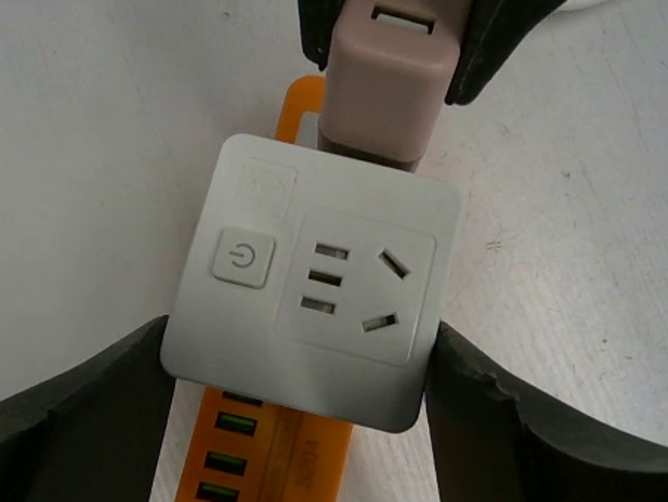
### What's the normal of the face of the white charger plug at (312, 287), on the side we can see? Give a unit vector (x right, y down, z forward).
x=0.04, y=-0.22, z=-0.97

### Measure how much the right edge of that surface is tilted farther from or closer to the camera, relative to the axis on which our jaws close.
2 deg farther

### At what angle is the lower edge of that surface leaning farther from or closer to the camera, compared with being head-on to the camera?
9 deg closer

